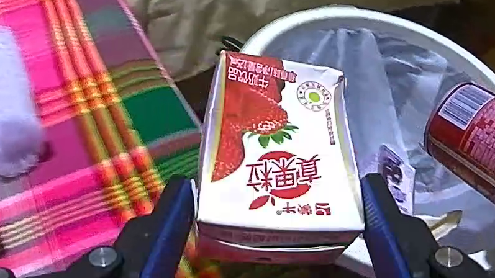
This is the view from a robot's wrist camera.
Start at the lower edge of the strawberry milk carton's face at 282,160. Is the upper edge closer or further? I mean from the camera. Further.
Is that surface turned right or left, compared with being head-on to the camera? Right.
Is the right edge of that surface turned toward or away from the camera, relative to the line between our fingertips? Away.
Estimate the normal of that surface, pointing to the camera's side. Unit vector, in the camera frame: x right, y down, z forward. [0.14, -0.58, -0.80]
